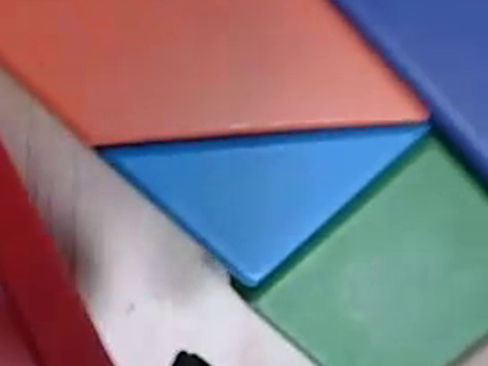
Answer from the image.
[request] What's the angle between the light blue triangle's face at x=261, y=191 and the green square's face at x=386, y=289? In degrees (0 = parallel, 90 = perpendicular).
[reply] 1°
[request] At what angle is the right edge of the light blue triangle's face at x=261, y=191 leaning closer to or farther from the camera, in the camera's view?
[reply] farther by 24°
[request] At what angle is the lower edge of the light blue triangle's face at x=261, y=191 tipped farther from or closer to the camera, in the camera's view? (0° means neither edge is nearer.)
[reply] farther by 19°
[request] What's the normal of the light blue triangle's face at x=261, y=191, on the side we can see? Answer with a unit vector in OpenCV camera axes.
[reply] [0.37, 0.29, -0.88]
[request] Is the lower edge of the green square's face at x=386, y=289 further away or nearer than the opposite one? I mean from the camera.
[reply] further away
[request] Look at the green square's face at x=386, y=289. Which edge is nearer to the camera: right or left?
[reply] left
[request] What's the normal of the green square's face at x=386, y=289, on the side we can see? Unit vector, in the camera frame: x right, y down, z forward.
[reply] [0.38, 0.31, -0.87]
